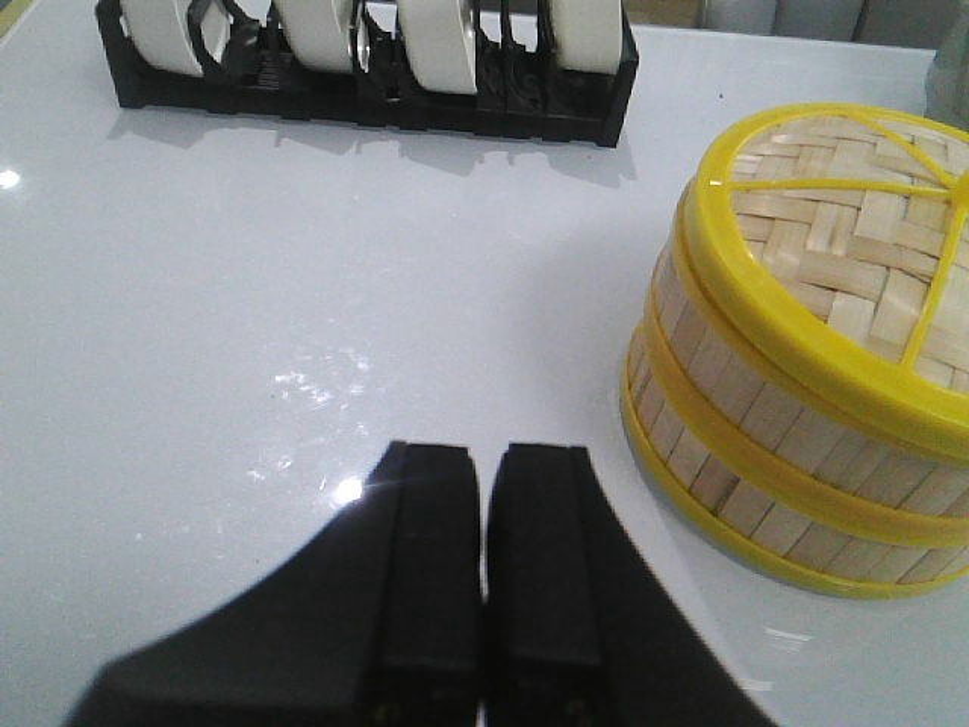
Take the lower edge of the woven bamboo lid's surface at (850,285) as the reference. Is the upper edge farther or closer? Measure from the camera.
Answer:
farther
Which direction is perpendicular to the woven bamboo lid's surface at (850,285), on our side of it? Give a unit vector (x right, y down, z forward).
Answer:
[-0.10, -0.52, -0.85]
